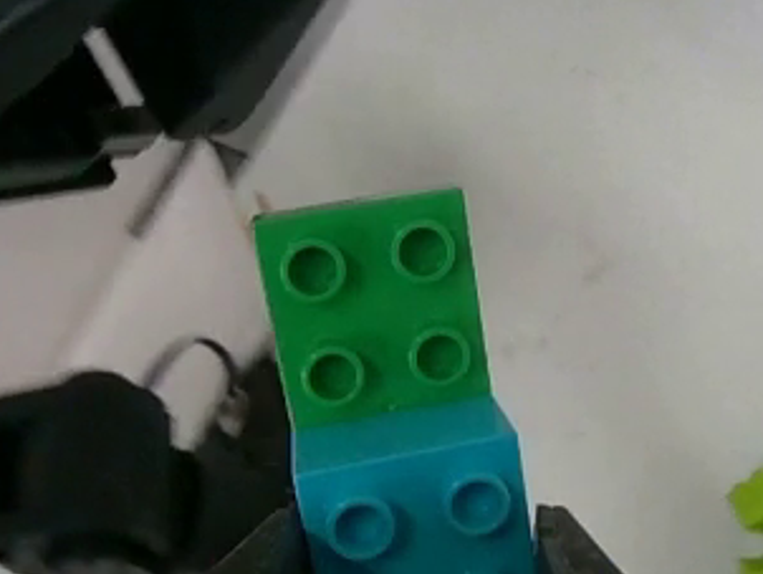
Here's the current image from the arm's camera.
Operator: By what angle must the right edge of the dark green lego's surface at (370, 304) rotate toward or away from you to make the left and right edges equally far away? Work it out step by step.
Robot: Normal (right, down, forward): (0.05, 0.08, -1.00)
Result: Turn it toward me by 2 deg.
